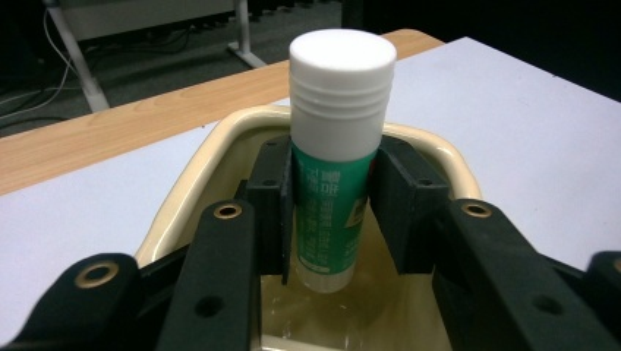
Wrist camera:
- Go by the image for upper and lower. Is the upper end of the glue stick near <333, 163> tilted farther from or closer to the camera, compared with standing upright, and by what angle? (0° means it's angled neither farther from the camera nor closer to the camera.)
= 9 degrees farther from the camera
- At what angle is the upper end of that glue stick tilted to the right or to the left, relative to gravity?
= 2 degrees to the left
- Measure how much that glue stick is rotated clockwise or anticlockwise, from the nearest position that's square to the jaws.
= 3 degrees clockwise
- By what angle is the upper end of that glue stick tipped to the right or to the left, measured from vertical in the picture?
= 7 degrees to the right
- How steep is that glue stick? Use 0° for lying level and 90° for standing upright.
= 81 degrees
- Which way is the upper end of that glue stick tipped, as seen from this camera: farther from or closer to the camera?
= closer to the camera
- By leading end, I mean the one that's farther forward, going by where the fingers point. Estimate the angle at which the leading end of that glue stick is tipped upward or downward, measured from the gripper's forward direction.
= 71 degrees downward
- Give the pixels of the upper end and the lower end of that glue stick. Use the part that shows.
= <348, 29> and <317, 291>
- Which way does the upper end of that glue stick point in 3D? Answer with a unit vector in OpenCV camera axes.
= x=0.06, y=-0.81, z=-0.59
